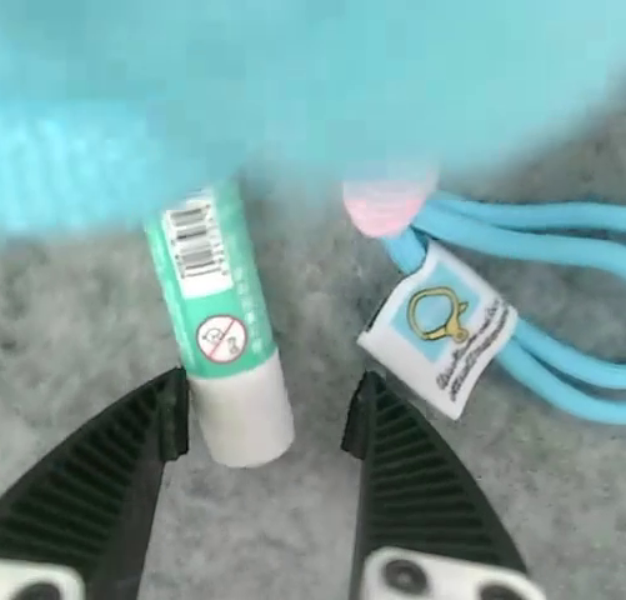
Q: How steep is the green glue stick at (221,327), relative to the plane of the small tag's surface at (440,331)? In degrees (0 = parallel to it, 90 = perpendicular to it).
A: 1 degree
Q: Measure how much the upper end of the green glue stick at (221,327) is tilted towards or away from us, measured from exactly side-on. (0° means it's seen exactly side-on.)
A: Towards by 18 degrees
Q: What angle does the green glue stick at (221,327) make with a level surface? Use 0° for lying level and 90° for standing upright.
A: 4 degrees
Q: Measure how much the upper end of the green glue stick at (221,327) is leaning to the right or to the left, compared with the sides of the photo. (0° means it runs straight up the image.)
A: Left by 13 degrees
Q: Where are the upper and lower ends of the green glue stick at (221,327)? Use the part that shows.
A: (190,191) and (253,466)
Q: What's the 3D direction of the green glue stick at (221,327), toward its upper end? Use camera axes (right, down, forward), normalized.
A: (-0.17, -0.95, -0.27)
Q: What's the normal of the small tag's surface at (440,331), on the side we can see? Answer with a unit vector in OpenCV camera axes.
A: (0.19, 0.26, -0.95)
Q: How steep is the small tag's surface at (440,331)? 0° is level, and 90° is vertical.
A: 3 degrees
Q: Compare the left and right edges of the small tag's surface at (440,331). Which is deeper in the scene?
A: Right
